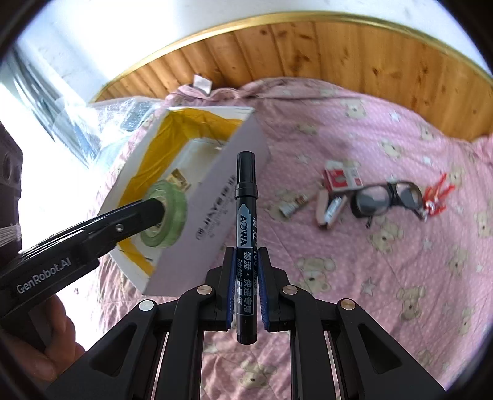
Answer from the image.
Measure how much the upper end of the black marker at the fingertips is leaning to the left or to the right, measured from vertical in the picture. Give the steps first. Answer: Ends: upper 245,151; lower 247,344
Result: 0°
